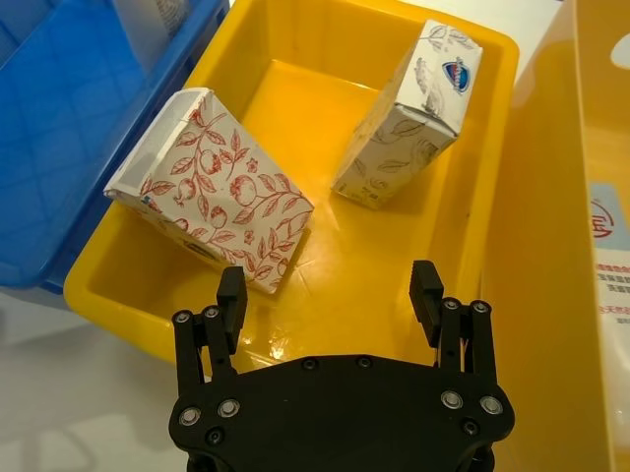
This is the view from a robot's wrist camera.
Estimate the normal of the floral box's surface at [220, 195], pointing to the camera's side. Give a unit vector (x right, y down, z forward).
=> x=0.78, y=0.06, z=-0.63
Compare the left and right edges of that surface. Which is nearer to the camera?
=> the left edge
